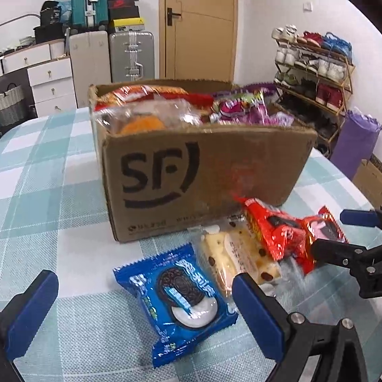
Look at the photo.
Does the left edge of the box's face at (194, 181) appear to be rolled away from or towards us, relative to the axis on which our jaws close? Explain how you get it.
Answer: Normal (right, down, forward): x=0.38, y=0.66, z=-0.65
Line between the fingertips: x=0.97, y=0.02, z=0.23
Result: towards
